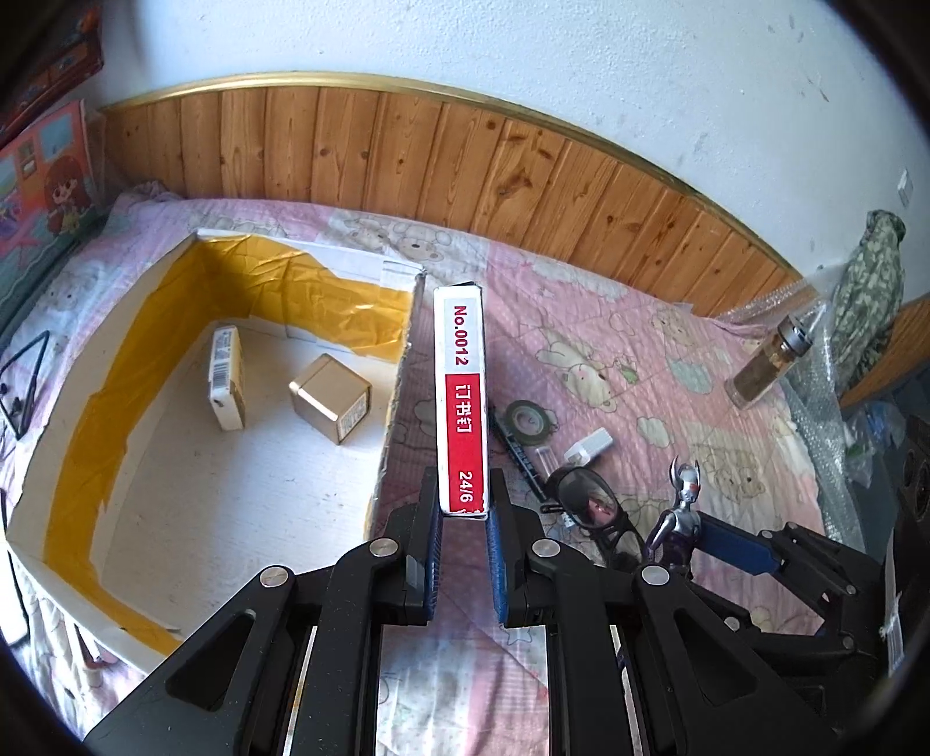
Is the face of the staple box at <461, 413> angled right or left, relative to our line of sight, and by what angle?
left by 3°
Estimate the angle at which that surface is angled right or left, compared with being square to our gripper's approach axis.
left by 4°
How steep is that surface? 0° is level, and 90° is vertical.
34°
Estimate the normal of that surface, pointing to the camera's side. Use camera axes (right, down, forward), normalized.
x=-0.04, y=-0.15, z=-0.99
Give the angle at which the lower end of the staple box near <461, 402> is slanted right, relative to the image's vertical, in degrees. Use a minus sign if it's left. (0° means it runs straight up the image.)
1
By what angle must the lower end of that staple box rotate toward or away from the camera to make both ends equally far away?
turn it away from the camera by 6°
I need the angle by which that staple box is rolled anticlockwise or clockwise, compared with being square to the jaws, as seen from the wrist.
anticlockwise by 1°
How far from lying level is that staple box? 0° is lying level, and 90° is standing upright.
28°
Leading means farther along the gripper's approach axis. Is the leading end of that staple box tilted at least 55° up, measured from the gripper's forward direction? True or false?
true
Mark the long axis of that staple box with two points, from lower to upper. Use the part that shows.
<463, 521> and <458, 283>
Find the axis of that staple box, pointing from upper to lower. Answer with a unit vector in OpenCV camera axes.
x=0.02, y=0.99, z=-0.15
